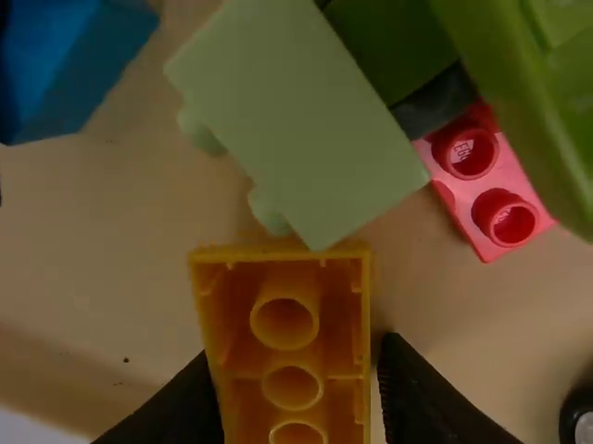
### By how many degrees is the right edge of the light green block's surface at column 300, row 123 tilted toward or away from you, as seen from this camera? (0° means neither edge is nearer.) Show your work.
Normal (right, down, forward): [-0.11, 0.35, -0.93]
Result: 6° toward

